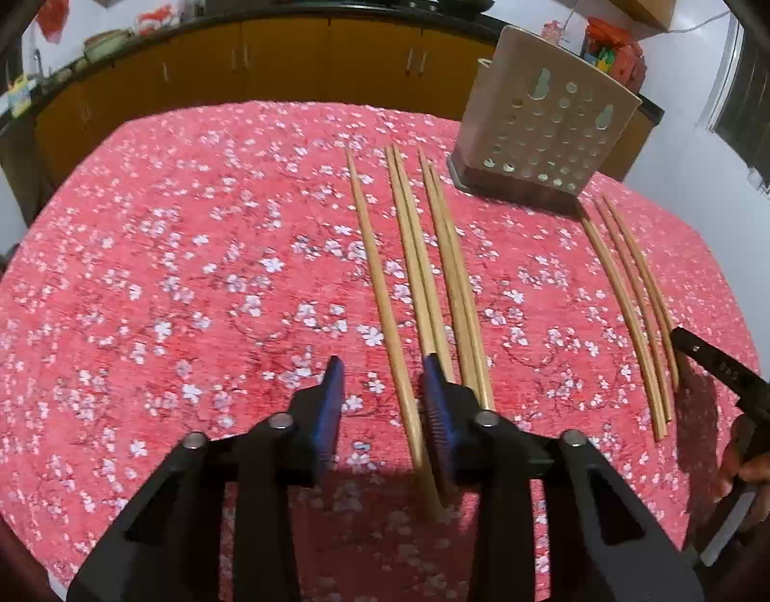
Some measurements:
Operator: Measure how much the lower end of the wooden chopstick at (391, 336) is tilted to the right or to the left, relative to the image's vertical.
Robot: 13° to the right
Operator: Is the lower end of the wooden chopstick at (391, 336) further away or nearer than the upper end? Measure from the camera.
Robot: Nearer
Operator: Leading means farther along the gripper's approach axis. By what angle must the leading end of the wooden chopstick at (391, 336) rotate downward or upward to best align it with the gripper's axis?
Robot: Turn it 40° downward
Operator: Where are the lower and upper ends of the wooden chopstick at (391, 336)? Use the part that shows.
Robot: (435, 519) and (348, 149)
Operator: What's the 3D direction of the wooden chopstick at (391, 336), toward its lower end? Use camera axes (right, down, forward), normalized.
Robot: x=0.20, y=0.83, z=-0.52
